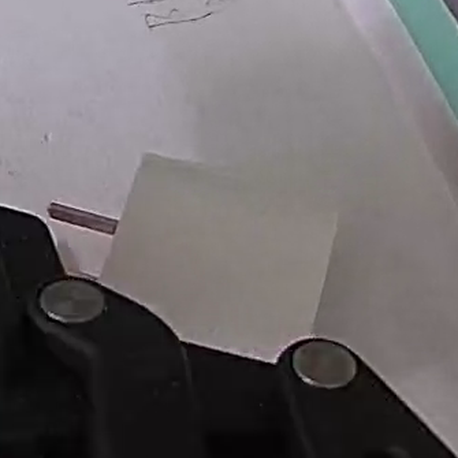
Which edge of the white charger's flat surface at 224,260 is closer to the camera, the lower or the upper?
Lower.
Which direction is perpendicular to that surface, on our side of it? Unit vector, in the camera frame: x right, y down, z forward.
x=0.13, y=-0.33, z=-0.94
